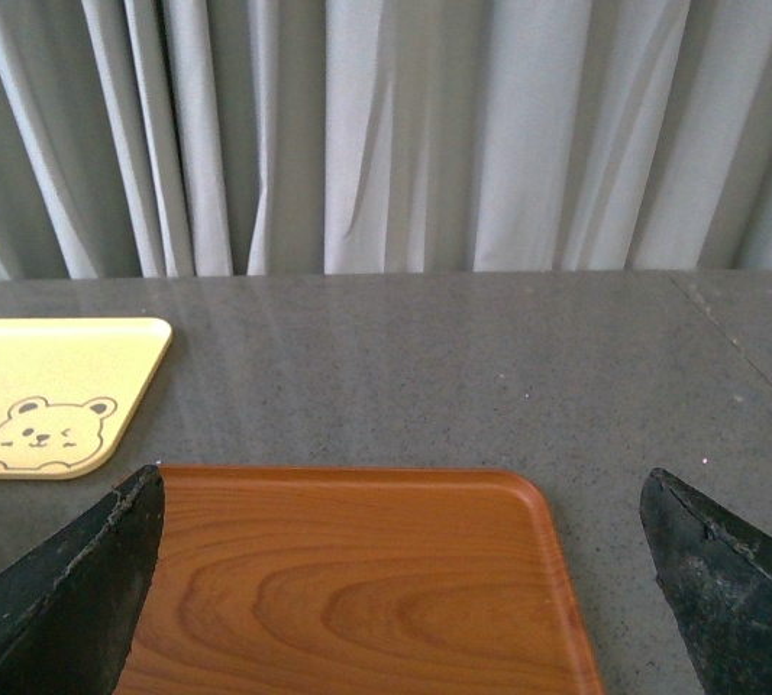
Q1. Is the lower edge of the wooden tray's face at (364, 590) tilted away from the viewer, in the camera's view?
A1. No.

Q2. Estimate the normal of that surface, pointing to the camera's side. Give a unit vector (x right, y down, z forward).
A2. [0.01, -0.84, -0.54]

